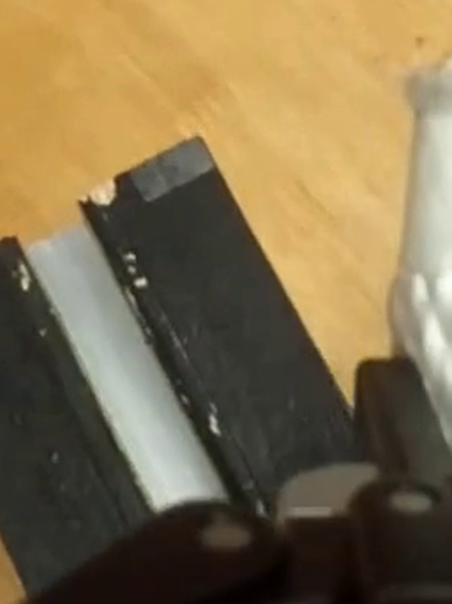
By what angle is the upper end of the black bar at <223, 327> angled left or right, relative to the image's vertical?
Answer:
Left by 28°
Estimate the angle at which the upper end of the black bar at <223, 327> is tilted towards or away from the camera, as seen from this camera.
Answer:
Away from the camera by 13°
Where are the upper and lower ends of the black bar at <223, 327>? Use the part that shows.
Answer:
<136, 165> and <311, 489>
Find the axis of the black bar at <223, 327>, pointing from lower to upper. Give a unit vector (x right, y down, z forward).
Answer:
x=-0.46, y=-0.85, z=0.24
